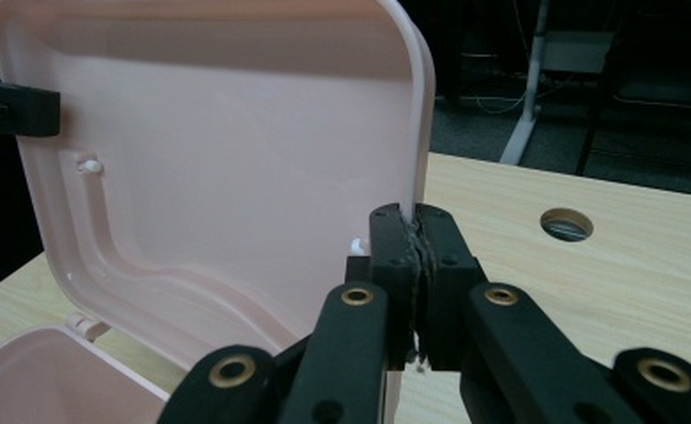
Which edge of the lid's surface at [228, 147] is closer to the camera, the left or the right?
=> right
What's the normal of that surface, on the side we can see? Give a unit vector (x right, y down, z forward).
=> x=-0.44, y=0.24, z=-0.87
